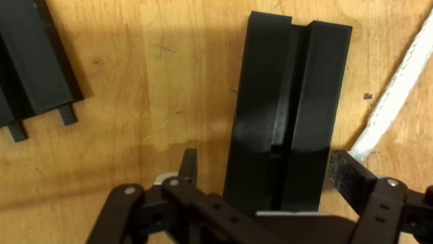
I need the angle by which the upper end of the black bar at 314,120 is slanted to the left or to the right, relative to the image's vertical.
10 degrees right
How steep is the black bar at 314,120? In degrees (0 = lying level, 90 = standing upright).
0 degrees
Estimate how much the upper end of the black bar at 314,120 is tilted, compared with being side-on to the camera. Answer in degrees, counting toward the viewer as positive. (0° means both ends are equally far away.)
3
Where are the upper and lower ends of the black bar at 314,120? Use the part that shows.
332,21 and 298,213
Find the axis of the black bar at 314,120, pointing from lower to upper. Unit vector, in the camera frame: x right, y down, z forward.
x=0.13, y=-0.99, z=-0.11
